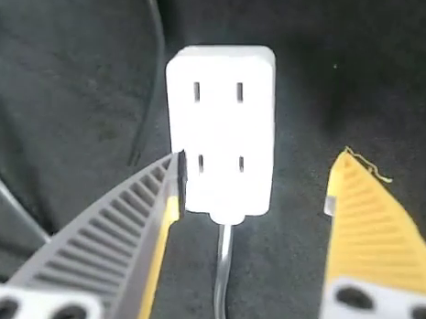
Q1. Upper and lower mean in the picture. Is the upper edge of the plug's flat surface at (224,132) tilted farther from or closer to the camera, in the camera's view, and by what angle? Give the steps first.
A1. Normal (right, down, forward): x=-0.19, y=0.43, z=-0.88
Result: closer by 22 degrees

